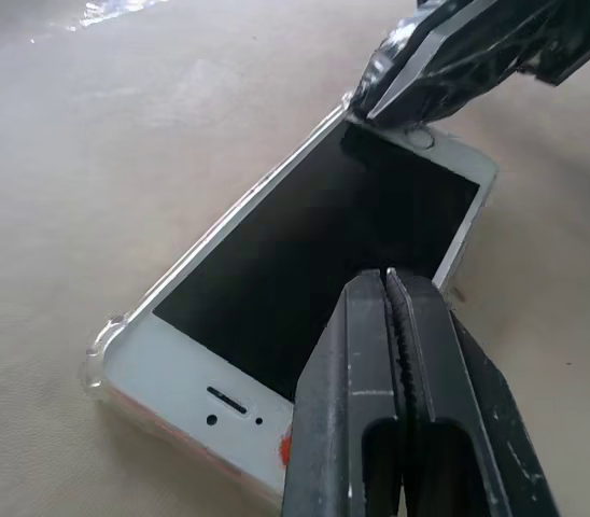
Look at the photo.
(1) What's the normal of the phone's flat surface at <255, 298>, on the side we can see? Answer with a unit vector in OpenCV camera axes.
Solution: (0.08, -0.57, -0.82)
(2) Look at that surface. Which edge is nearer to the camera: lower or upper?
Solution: lower
